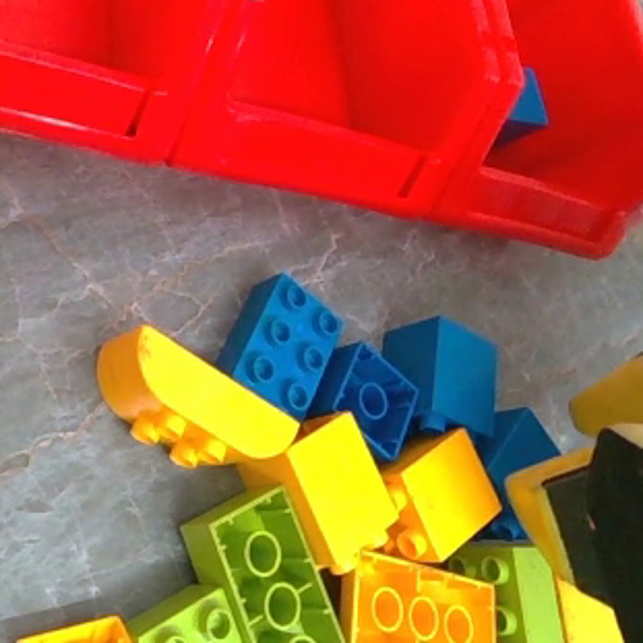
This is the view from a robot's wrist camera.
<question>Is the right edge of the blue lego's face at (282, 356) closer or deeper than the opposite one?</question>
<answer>deeper</answer>
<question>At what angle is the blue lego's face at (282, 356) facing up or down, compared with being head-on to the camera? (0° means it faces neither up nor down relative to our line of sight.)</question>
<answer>up by 17°</answer>
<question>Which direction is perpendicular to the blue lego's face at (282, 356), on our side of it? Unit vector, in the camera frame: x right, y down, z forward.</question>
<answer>[0.59, -0.28, -0.76]</answer>
